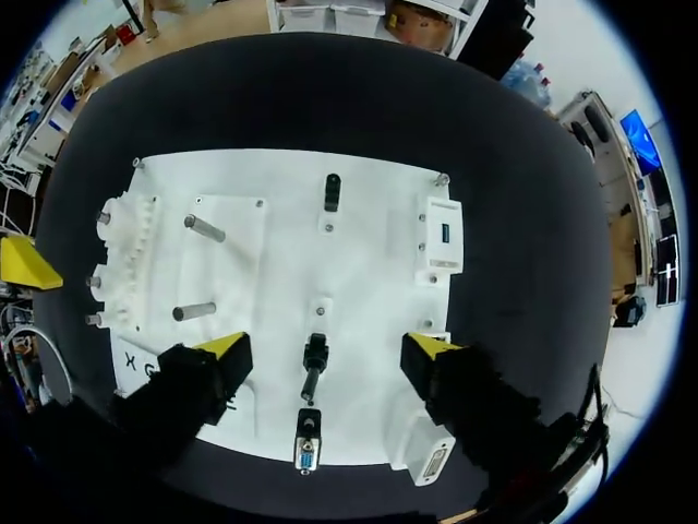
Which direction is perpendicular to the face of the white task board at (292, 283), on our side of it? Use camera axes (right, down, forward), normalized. x=0.12, y=-0.09, z=-0.99
